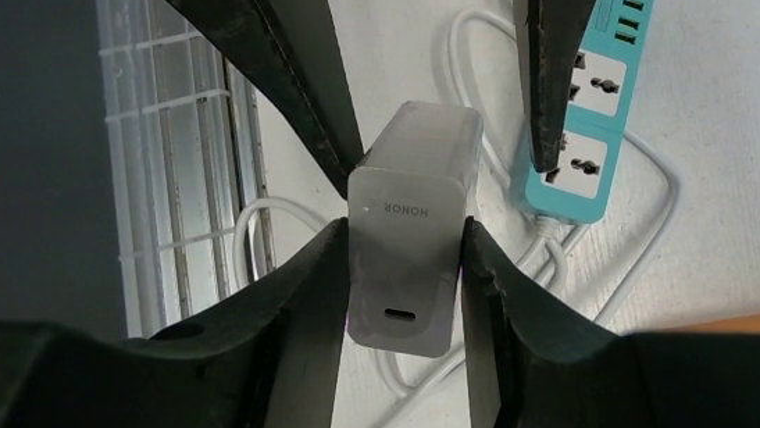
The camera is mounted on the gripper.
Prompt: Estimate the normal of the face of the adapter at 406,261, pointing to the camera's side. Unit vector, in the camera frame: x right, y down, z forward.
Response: x=-0.22, y=0.44, z=-0.87

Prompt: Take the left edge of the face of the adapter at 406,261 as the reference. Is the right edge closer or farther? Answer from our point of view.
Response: closer

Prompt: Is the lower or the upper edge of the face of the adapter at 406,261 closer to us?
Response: the upper edge

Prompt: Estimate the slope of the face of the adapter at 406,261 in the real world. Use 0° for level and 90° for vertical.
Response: 26 degrees

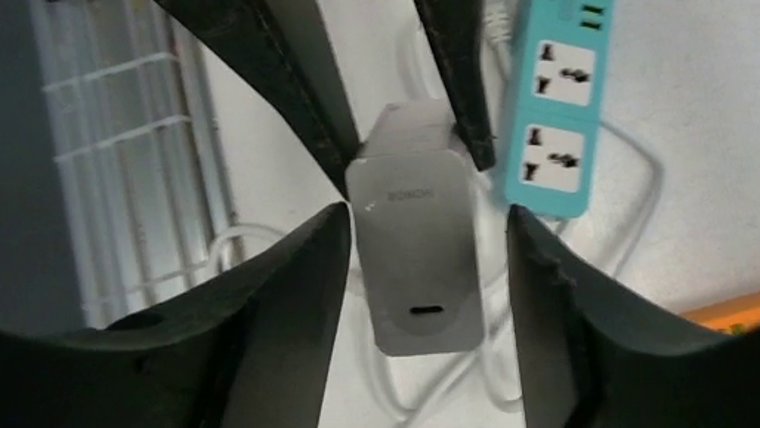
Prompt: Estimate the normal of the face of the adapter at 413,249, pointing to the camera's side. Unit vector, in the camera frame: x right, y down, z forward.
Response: x=-0.14, y=0.41, z=-0.90

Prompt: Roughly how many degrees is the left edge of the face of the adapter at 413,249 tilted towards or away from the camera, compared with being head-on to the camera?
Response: 6 degrees away from the camera

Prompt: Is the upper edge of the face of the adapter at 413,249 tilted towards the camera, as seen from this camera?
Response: yes

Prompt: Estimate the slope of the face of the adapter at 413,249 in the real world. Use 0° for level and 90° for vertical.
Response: 24 degrees

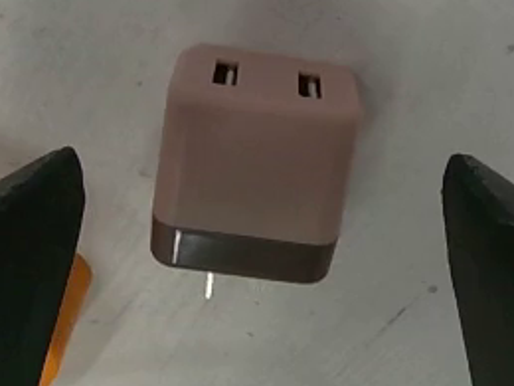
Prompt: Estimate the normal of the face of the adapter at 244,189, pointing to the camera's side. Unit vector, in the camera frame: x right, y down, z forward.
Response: x=-0.05, y=0.54, z=-0.84

